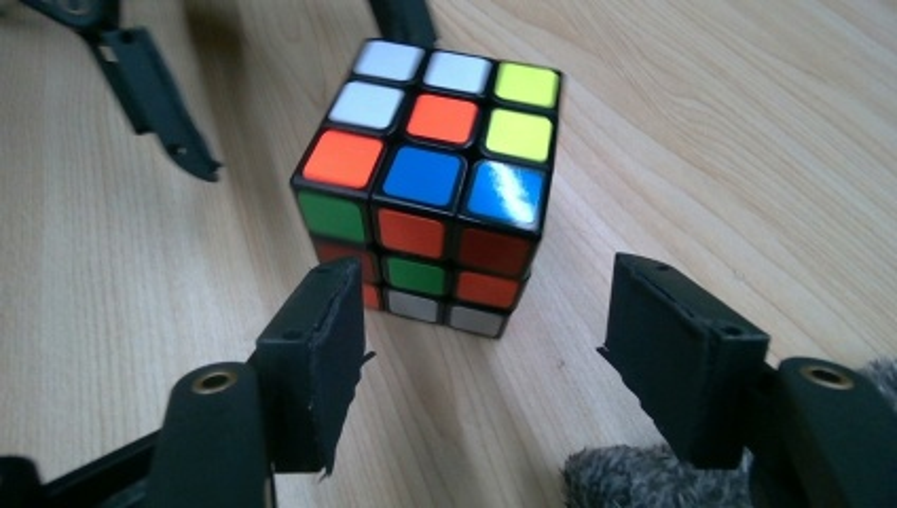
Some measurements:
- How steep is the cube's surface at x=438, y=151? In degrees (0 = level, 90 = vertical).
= 2°.
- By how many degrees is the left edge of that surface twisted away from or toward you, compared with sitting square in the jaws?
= Toward by 2°.
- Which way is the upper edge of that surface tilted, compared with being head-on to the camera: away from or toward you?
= Away.
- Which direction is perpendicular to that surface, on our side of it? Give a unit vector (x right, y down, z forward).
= x=0.04, y=-0.50, z=-0.87
